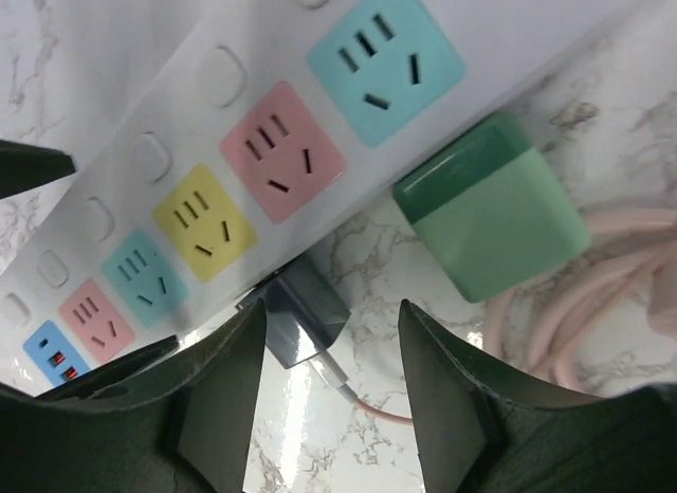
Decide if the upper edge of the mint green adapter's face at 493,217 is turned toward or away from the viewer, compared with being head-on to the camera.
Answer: Toward the viewer
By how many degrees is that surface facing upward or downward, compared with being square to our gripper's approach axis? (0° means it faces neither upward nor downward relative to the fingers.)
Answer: 28° upward
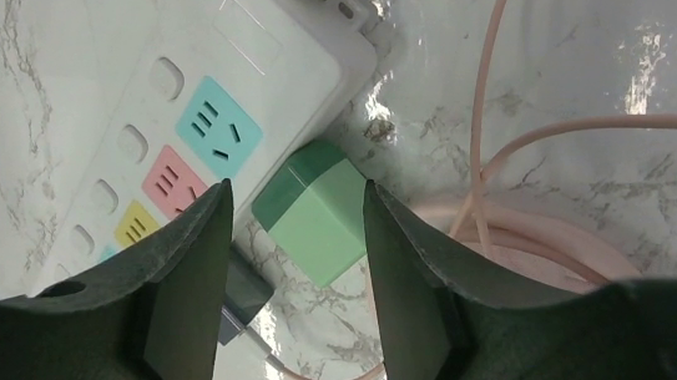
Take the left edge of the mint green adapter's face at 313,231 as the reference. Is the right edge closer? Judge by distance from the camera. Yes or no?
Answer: Yes
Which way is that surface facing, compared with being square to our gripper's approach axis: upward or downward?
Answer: Upward
